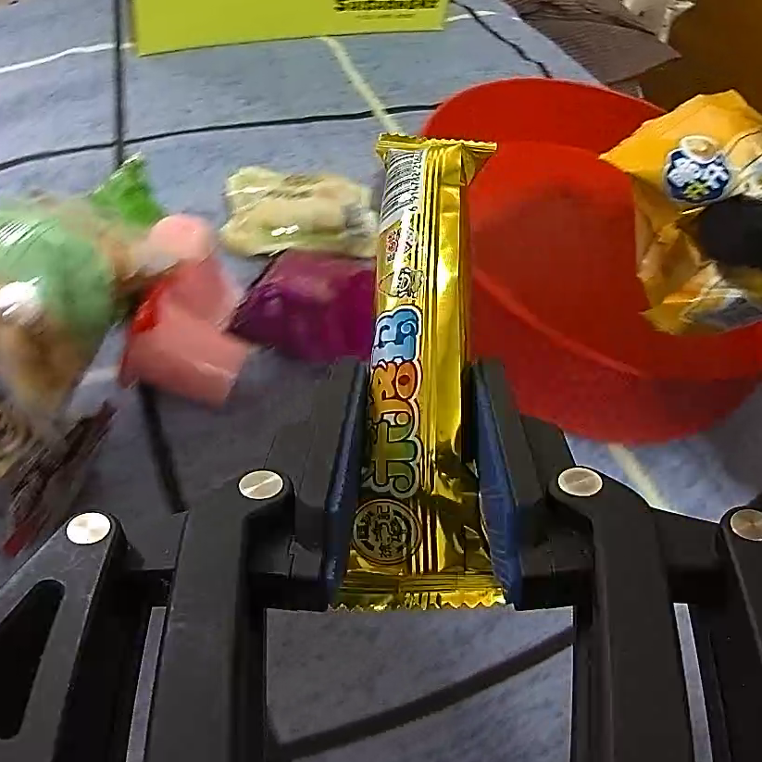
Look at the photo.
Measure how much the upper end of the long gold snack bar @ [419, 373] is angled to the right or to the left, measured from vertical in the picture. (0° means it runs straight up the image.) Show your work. Ends: upper [422, 134]; lower [416, 610]
Result: 1 deg to the right.
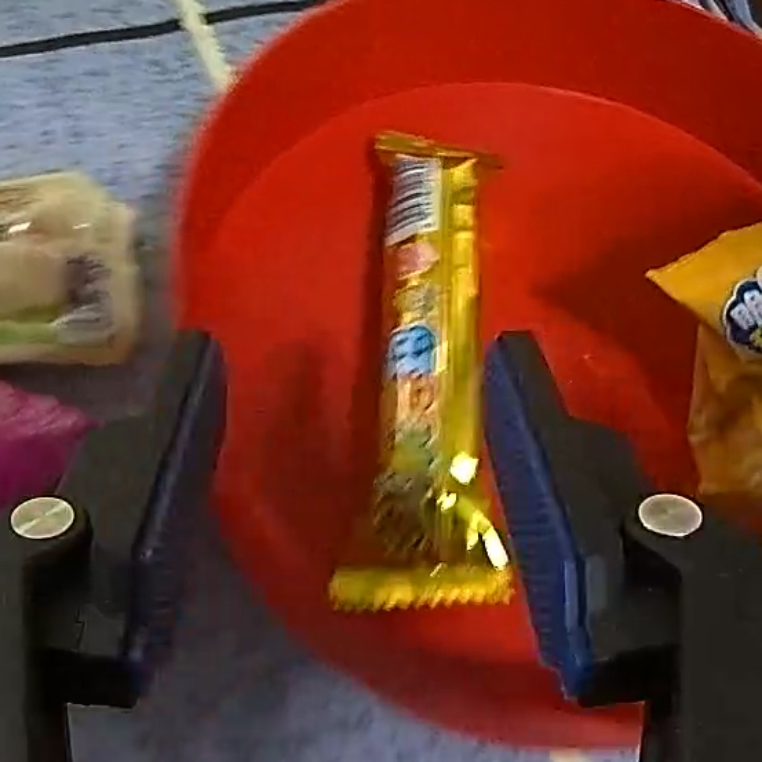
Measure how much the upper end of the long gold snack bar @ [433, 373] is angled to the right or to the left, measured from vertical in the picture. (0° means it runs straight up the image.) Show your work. Ends: upper [432, 133]; lower [428, 611]
Result: 0 deg.
